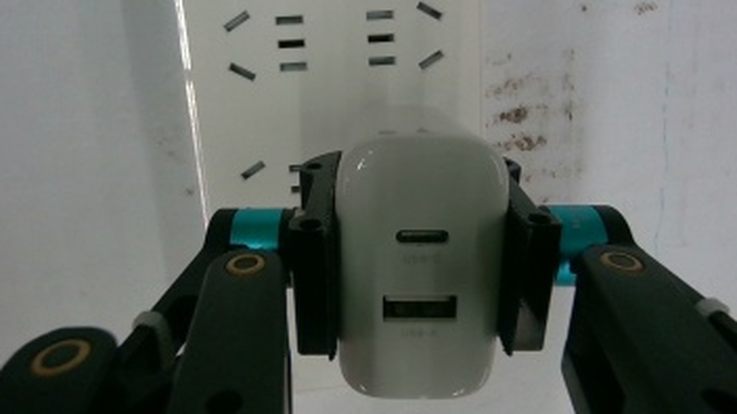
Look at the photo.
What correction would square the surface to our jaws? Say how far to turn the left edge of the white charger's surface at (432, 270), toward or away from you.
Turn it 1 deg away from me
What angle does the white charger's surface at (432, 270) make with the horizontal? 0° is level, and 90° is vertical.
4 deg
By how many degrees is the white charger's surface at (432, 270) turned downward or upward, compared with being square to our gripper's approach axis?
6 deg upward
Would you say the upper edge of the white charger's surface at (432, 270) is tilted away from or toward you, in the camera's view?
Toward me
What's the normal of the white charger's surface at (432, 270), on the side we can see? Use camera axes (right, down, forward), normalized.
(0.05, 0.31, -0.95)
